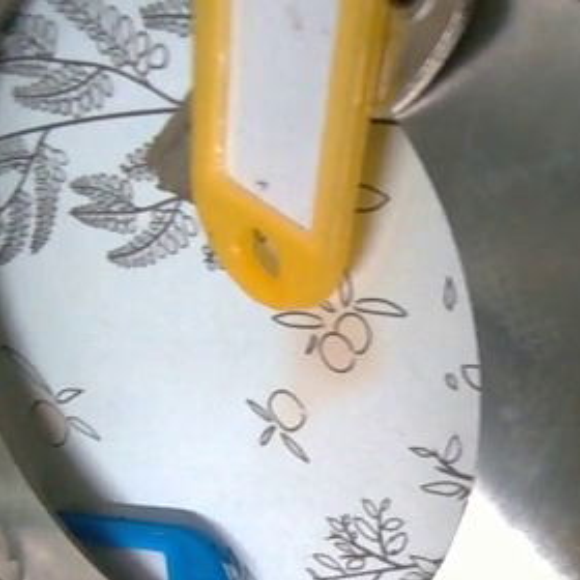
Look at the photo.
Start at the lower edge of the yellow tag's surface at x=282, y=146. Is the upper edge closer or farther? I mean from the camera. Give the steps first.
Normal (right, down, forward): x=-0.69, y=0.28, z=-0.67
Result: closer

